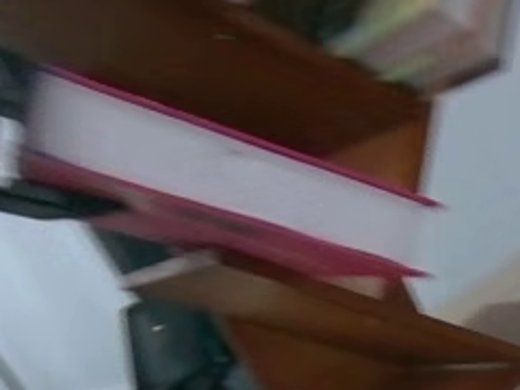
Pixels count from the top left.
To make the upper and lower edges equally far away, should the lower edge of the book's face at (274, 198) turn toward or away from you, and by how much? Turn it away from me by 3°
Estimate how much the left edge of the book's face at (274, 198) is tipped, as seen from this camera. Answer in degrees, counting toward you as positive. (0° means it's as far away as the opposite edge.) 18
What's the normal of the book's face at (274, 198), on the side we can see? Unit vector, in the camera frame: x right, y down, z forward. x=0.29, y=-0.06, z=-0.95
